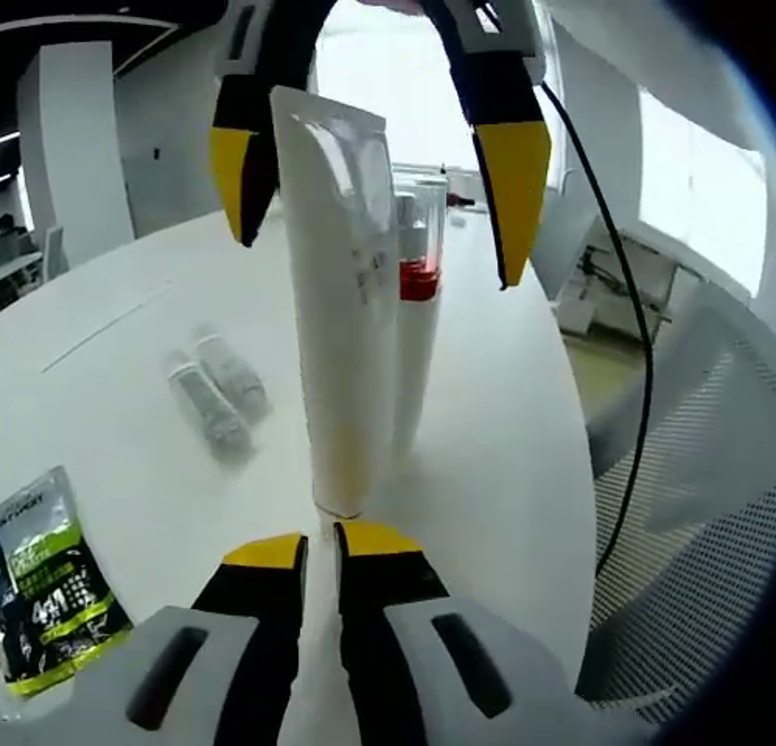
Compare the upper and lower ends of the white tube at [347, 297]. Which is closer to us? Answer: The upper end
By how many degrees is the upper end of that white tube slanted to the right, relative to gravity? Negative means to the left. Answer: -3
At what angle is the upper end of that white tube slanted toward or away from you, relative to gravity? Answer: 2° away from me
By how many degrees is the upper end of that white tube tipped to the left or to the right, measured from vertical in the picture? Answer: 3° to the left
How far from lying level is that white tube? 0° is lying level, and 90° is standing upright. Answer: 87°
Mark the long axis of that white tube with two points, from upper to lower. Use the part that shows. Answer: [328, 81] and [351, 516]
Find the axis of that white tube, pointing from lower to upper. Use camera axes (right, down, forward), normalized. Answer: [0.04, -0.82, -0.57]
